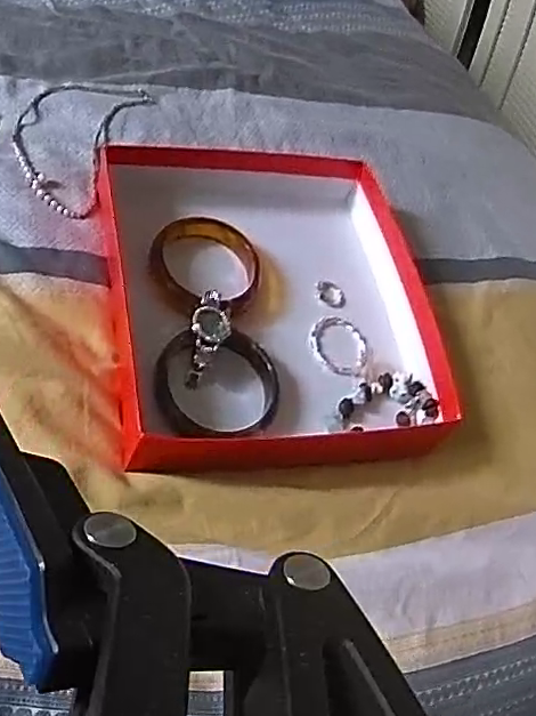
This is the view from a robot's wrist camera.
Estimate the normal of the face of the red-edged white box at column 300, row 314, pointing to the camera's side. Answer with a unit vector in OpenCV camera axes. (0.38, -0.55, -0.74)
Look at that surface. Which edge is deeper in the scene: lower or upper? upper
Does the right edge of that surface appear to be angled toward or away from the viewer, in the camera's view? away
